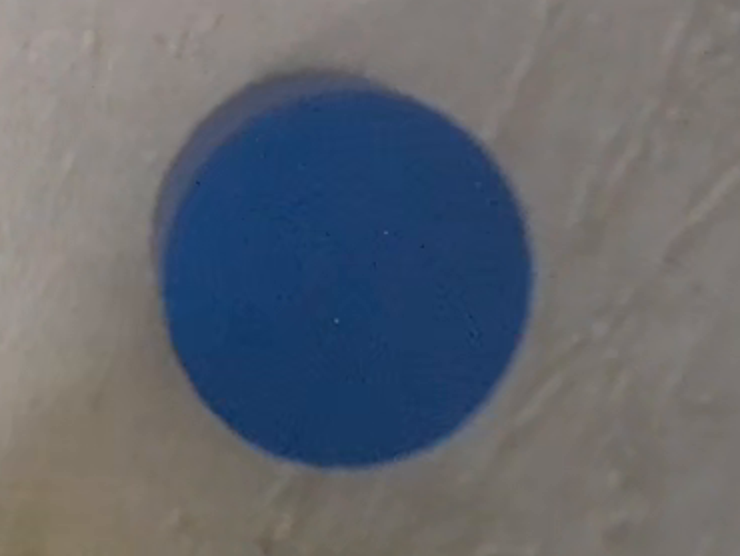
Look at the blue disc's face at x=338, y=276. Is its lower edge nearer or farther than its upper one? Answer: farther
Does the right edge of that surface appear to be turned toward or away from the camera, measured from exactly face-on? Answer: away
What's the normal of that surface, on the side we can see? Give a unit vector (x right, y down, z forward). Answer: [0.18, 0.22, -0.96]
